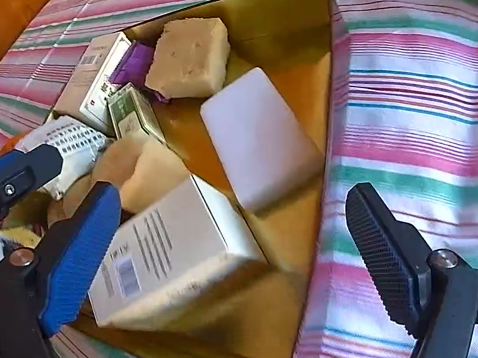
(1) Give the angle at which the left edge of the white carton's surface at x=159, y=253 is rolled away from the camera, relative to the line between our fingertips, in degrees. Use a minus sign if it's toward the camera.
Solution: 27
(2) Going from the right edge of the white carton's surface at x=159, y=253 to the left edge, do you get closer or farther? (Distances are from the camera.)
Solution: Farther
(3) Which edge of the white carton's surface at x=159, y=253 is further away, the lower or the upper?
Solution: The upper edge
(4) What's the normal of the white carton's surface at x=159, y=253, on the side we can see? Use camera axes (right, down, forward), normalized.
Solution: [-0.43, -0.36, -0.83]
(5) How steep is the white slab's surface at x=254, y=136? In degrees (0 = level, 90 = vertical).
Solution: 2°
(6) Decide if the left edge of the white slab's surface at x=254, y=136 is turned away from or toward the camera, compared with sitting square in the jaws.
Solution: Away from the camera
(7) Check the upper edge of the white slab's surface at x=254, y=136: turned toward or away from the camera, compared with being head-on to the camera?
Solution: Away from the camera
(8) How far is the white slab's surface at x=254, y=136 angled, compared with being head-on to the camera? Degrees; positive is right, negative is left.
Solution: -28
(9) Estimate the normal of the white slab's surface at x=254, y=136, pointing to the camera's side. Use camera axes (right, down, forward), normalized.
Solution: [-0.44, -0.40, -0.81]
